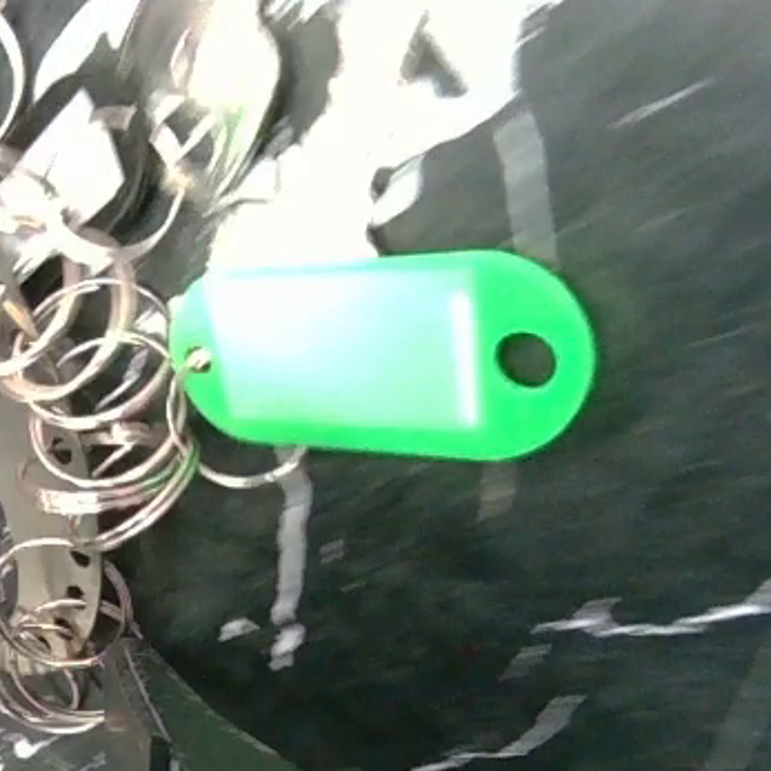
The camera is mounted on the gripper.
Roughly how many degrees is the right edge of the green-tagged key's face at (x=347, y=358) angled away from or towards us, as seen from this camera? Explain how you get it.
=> Normal (right, down, forward): (-0.46, 0.15, -0.88)
Result: 29° towards.
